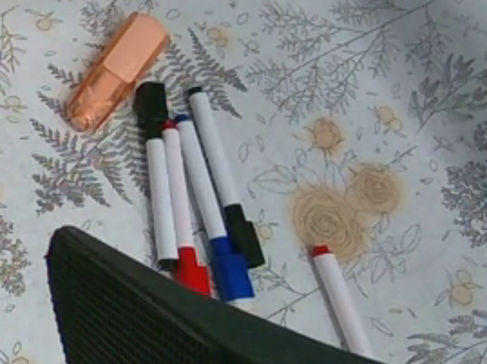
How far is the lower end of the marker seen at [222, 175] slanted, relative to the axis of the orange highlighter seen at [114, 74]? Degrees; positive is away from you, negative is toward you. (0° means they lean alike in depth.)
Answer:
14
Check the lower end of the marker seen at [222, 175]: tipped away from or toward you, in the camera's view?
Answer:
Toward.
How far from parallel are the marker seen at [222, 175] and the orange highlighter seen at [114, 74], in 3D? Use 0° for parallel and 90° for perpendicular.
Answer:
44°.
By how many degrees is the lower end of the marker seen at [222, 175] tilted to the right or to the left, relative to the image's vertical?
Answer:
18° right.
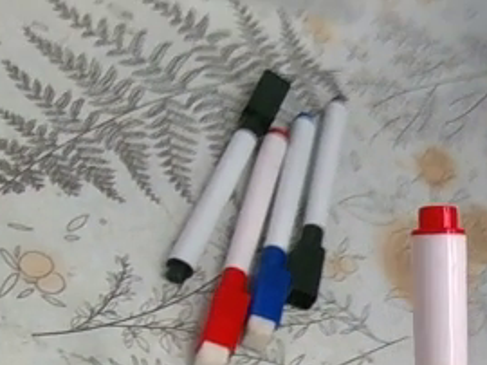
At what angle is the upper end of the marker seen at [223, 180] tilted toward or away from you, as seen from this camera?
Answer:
38° away.
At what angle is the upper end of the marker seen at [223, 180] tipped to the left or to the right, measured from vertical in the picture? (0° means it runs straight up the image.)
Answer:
28° right.
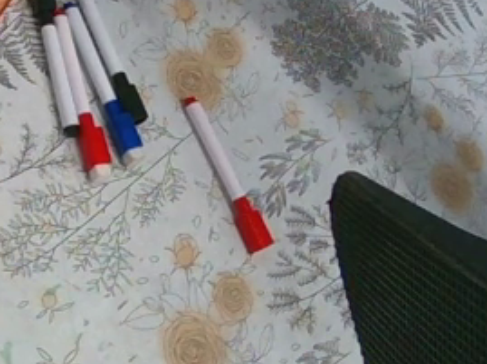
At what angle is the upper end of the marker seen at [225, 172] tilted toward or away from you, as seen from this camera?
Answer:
8° away.
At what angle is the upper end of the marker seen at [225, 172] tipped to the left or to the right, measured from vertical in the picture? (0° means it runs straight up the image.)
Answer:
26° left.
